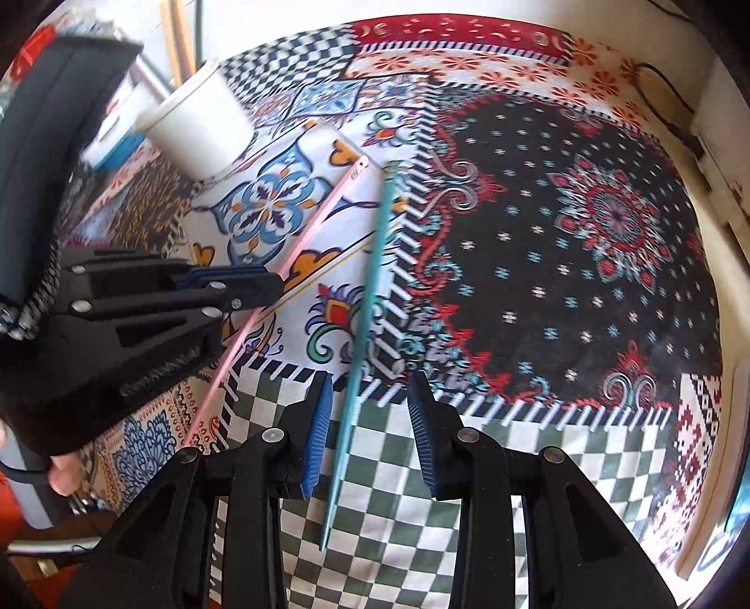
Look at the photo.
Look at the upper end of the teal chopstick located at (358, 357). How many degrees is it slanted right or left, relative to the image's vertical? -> 10° right
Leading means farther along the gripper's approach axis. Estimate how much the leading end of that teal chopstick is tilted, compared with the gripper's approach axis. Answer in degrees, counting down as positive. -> -59
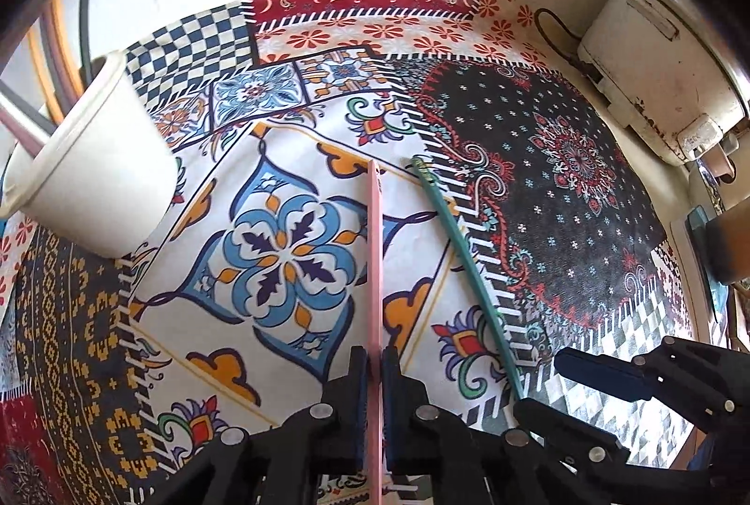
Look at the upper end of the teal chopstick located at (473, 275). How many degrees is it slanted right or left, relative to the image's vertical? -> 24° left
